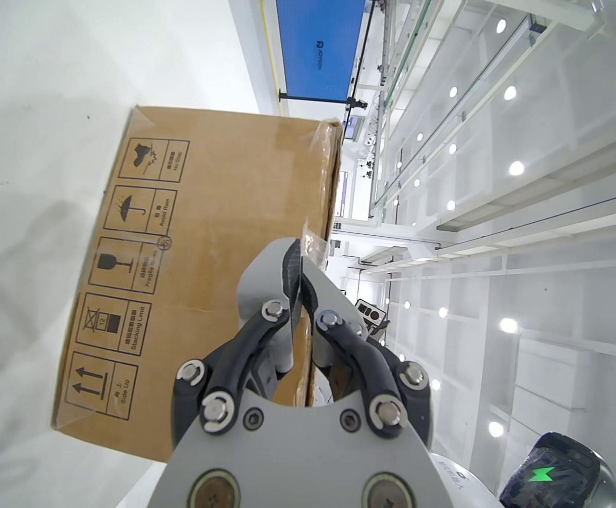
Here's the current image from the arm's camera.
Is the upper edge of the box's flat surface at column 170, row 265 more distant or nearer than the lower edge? More distant.
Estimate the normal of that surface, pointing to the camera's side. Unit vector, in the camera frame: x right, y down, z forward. (-0.01, -0.20, -0.98)
